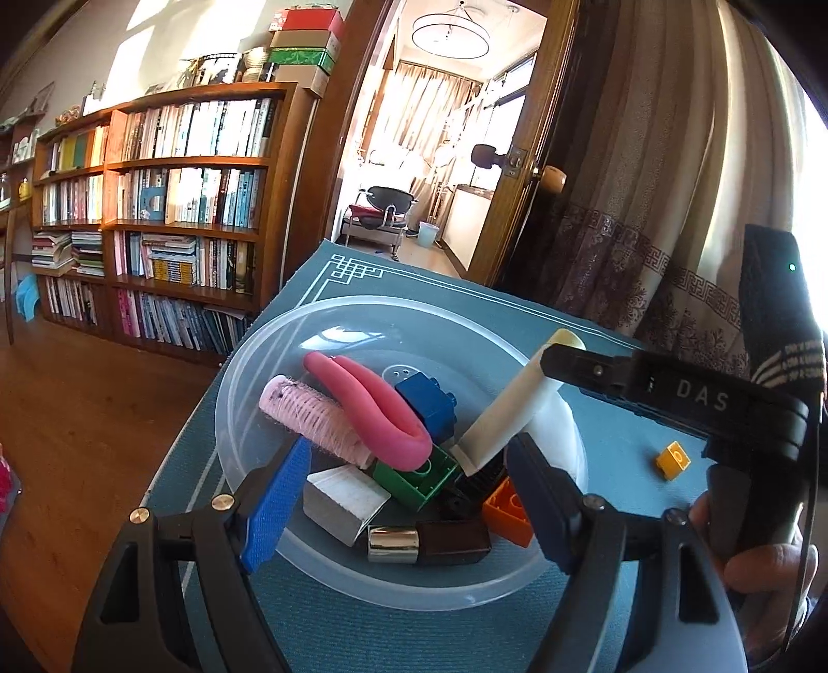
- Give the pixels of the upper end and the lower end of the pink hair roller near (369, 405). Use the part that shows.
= (316, 345) and (424, 463)
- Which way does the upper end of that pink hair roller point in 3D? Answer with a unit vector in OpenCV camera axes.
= [-0.60, -0.40, 0.69]
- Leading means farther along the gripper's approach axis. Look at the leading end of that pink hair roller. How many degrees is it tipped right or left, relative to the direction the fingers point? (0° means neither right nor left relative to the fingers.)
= Left by 37°
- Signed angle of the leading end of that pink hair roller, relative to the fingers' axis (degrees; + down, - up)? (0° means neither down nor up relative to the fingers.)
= -17
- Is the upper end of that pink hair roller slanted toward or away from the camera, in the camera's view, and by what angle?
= Away by 45°
